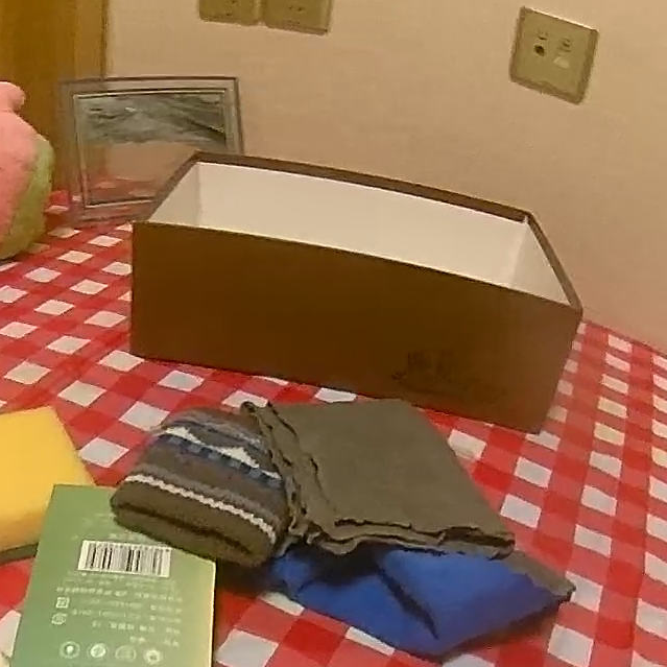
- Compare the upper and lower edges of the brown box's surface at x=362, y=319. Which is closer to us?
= The upper edge
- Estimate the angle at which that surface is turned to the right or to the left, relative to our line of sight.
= To the left by 2 degrees
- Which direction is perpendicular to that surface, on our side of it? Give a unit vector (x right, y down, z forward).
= [-0.06, 0.45, -0.89]
